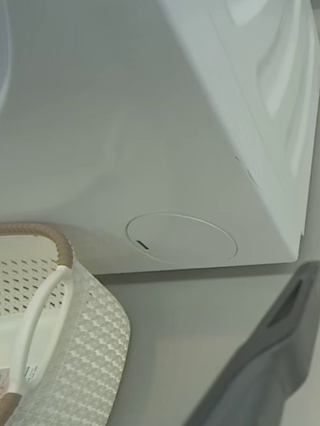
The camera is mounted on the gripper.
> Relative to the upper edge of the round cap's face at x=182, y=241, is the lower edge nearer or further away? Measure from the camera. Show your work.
Normal (right, down, forward): [-0.25, 0.80, -0.55]
Result: further away
